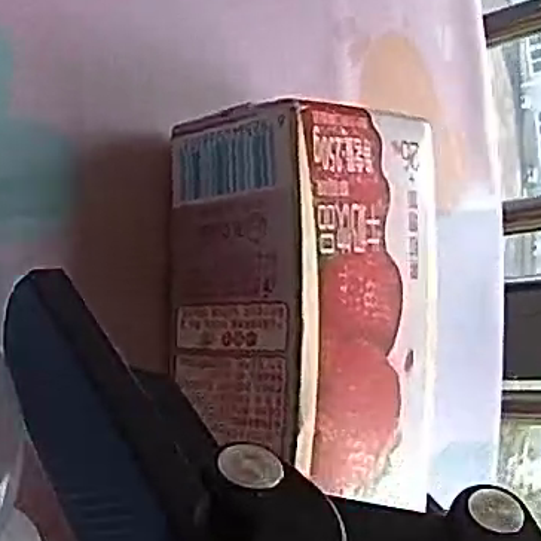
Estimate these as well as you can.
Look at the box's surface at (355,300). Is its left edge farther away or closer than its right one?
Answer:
Closer.
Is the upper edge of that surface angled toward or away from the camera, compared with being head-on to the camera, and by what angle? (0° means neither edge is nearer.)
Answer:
Away by 5 deg.
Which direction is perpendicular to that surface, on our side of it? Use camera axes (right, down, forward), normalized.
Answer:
(0.69, -0.08, -0.72)
